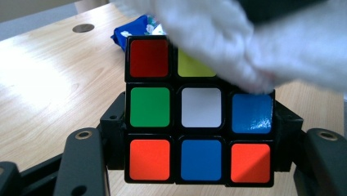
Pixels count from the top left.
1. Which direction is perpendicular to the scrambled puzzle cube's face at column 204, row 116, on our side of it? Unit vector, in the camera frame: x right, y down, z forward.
x=-0.02, y=0.01, z=-1.00
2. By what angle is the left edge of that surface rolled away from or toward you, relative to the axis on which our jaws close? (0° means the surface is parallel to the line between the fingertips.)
away from me by 1 degree
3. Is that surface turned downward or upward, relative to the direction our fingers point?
upward
